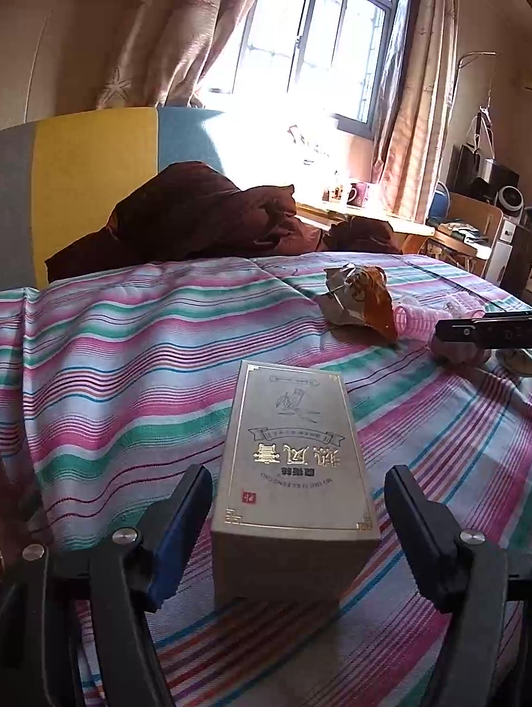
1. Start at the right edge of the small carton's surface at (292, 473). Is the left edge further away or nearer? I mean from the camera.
nearer
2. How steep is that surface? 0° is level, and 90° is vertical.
1 degree
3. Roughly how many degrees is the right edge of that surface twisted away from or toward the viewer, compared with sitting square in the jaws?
away by 8 degrees
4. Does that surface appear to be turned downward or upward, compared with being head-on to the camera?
up
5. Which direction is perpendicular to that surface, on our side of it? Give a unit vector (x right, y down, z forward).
x=0.10, y=-0.85, z=-0.52
